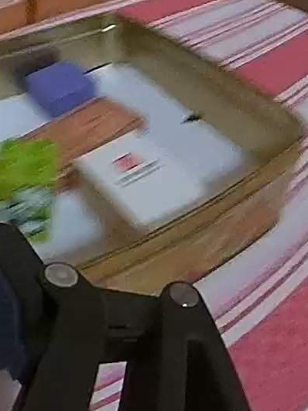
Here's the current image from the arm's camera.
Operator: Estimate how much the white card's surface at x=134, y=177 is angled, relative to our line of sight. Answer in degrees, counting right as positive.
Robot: 6
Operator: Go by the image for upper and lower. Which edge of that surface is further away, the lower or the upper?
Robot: the upper edge
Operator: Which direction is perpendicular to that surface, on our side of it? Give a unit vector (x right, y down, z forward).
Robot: x=0.11, y=-0.74, z=-0.66
